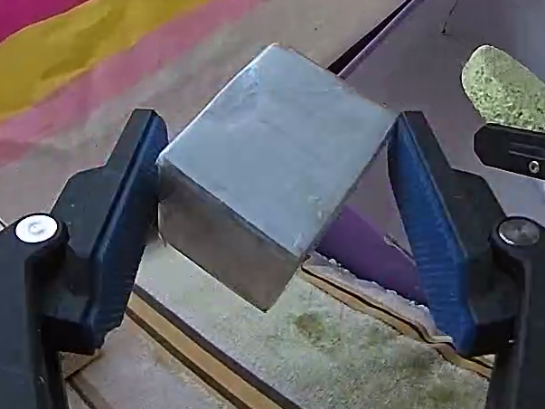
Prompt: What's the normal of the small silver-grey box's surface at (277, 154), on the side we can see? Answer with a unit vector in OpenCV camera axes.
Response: [0.15, -0.43, -0.89]

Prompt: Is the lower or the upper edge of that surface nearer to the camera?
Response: Lower.

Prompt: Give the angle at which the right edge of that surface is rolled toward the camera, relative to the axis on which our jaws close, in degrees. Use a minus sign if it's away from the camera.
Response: -8

